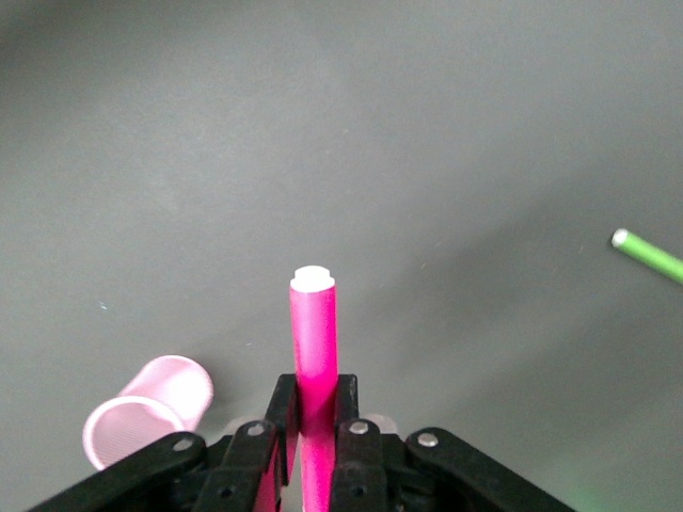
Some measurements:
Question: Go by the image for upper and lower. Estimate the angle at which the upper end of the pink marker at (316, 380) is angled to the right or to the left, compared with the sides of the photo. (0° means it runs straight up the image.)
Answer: To the left by 2 degrees.

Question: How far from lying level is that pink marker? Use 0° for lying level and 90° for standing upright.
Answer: 0 degrees.

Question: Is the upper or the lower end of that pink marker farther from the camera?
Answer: The lower end.

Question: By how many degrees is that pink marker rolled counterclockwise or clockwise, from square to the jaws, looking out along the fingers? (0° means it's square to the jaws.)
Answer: 0 degrees.

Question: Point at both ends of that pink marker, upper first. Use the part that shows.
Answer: (313, 266) and (320, 511)

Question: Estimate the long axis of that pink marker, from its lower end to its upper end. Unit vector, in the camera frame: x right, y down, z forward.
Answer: [-0.01, -0.98, -0.19]

